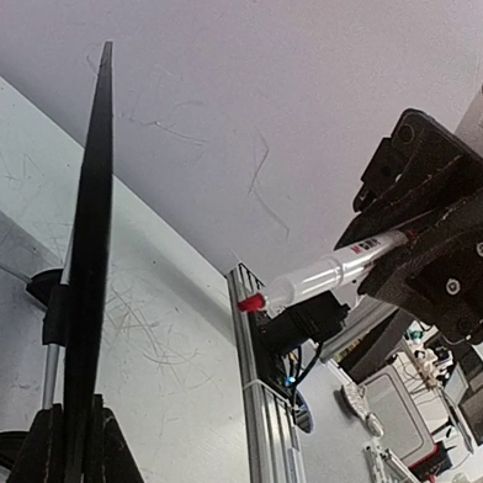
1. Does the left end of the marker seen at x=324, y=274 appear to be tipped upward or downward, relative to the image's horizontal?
downward
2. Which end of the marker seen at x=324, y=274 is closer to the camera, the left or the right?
the left end
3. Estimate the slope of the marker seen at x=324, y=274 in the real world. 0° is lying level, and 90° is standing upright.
35 deg
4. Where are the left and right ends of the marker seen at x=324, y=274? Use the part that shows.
x=240, y=312 and x=406, y=232
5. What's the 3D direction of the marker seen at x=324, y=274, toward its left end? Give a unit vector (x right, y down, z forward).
(-0.75, 0.22, -0.62)
